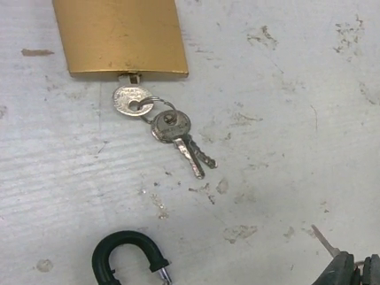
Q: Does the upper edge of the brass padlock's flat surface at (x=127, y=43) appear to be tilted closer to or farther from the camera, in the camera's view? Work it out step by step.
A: Normal (right, down, forward): [0.15, -0.17, -0.97]
Result: farther from the camera
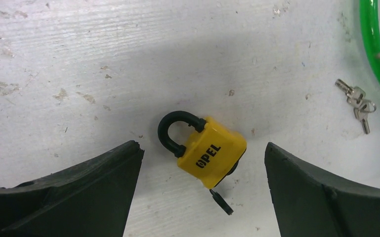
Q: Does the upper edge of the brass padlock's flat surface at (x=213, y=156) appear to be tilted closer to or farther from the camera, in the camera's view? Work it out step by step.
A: Normal (right, down, forward): [-0.05, 0.27, -0.96]
Result: closer to the camera
